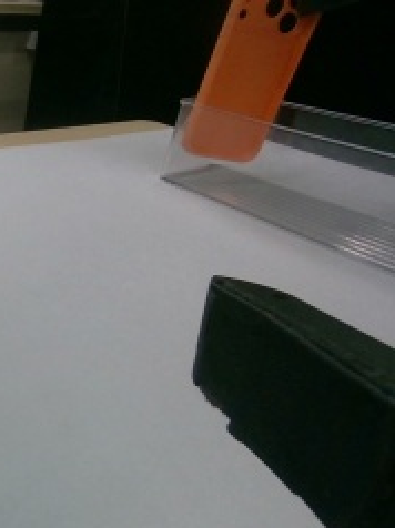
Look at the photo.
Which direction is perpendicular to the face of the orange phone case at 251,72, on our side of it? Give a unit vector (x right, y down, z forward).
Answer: (0.36, 0.32, -0.88)
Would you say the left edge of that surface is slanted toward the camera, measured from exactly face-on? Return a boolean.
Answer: True
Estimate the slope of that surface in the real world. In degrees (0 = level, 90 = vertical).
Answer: 77°
